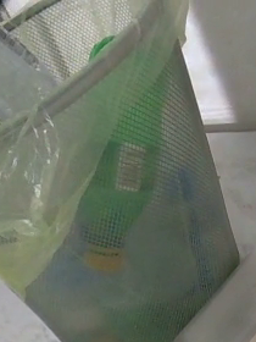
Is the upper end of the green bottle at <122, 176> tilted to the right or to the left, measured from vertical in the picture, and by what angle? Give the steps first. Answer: Ends: upper <155, 74>; lower <92, 268>
Result: 18 deg right
